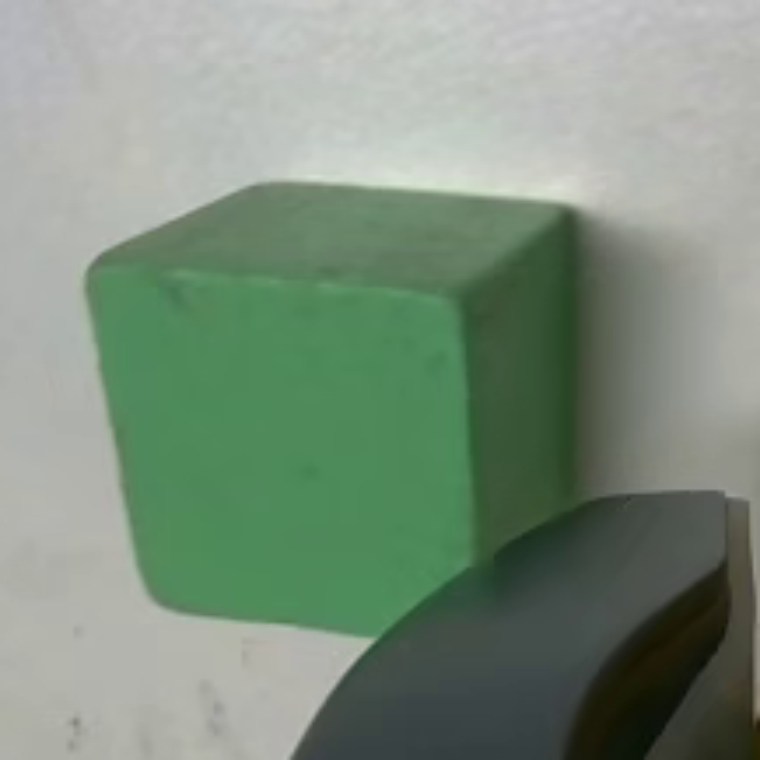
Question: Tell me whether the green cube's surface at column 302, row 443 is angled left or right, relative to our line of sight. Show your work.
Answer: Normal (right, down, forward): x=-0.37, y=0.32, z=-0.87
Result: left

